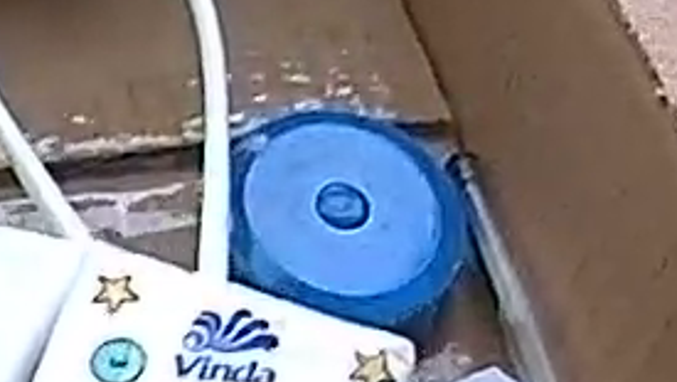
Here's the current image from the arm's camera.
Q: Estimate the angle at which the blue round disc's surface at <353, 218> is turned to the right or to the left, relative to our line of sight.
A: 11° right.
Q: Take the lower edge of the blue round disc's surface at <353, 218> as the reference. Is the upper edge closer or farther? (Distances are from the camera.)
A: Farther.
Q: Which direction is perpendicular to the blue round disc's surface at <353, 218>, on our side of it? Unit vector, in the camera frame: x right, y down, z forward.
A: (0.13, -0.62, -0.77)
